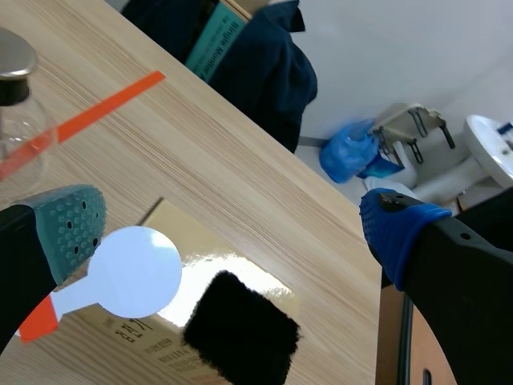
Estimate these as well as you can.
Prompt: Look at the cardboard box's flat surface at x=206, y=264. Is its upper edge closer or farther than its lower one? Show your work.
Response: Normal (right, down, forward): (0.51, -0.49, -0.70)
Result: Farther

